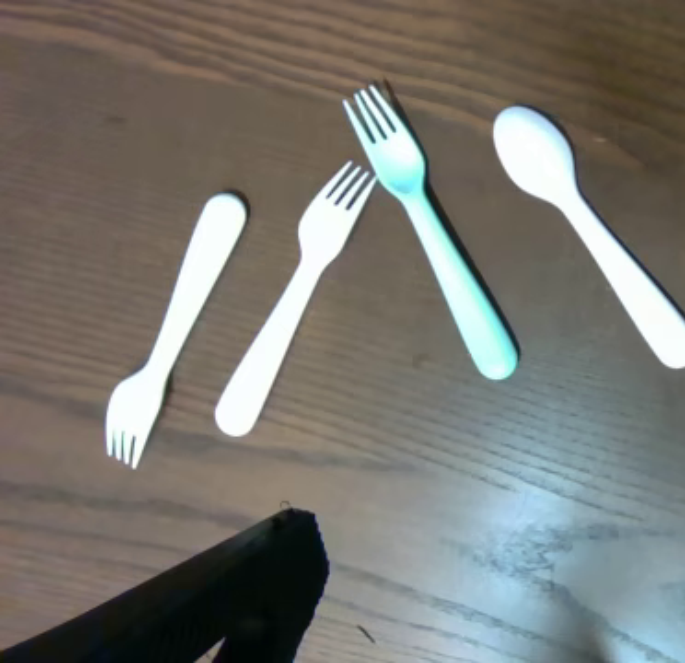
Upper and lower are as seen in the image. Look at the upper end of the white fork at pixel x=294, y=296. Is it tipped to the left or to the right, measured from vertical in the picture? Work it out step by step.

Ends: upper x=357, y=166; lower x=228, y=434
Result: to the right

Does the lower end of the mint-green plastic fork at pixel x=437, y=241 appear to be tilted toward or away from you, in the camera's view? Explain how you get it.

Ends: lower x=505, y=377; upper x=361, y=89
Axis, upper to lower (right, down, forward): [0.42, 0.90, -0.14]
Result: toward me

